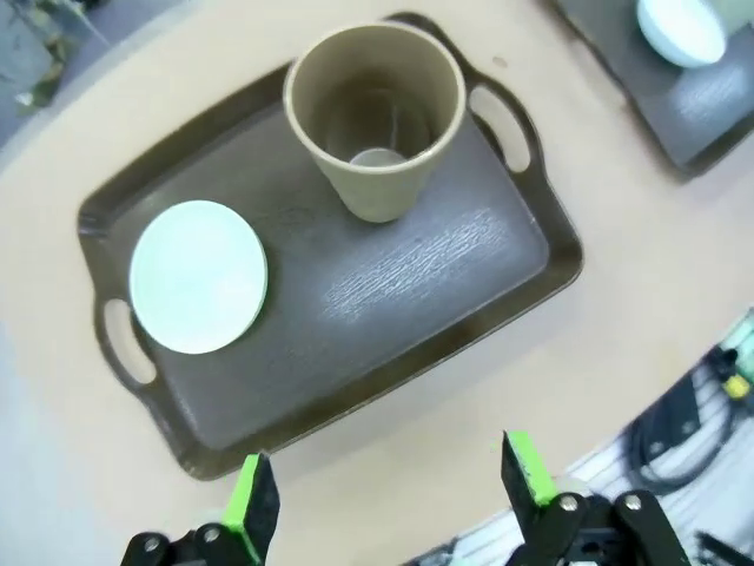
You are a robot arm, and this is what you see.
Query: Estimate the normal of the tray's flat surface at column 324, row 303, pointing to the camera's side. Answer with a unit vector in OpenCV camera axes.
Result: (0.08, -0.06, -1.00)
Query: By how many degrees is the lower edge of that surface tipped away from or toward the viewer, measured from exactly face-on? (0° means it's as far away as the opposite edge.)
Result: 1° toward
